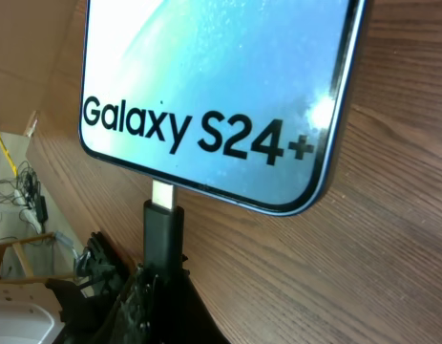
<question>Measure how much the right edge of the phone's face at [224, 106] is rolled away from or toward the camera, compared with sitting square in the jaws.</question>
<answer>toward by 34 deg</answer>
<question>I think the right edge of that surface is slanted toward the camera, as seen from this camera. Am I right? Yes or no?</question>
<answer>yes</answer>
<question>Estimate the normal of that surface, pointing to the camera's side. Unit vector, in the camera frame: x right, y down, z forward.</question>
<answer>[-0.42, 0.03, -0.90]</answer>
